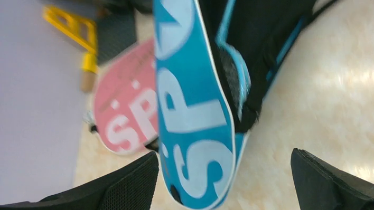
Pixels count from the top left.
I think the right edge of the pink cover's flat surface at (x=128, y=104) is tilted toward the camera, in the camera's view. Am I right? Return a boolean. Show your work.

Normal (right, down, forward): [-0.53, -0.22, -0.82]
Result: True

